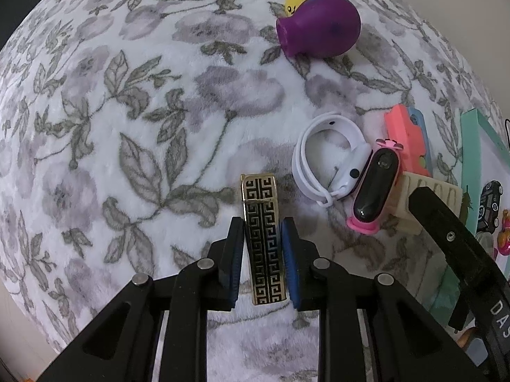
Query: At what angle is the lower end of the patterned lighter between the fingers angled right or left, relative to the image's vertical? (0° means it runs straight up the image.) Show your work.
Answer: Ends: lower (273, 303); upper (256, 173)
Result: 7 degrees right
